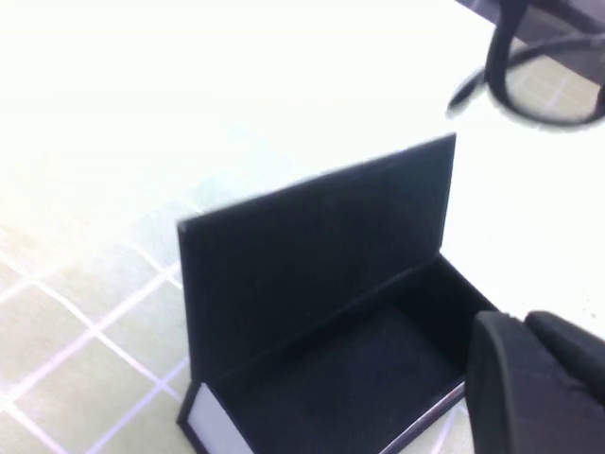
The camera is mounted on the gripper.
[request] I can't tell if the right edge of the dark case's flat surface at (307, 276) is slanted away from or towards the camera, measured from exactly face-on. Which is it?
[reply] Away.
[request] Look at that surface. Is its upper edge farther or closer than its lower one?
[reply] Closer.
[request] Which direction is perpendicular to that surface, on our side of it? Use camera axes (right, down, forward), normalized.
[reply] (0.67, 0.41, -0.62)
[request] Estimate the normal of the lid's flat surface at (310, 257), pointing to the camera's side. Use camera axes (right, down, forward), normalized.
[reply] (0.67, 0.40, -0.62)
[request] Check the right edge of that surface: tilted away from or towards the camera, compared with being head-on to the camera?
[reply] Away.
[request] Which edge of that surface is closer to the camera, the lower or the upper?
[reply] The upper edge.
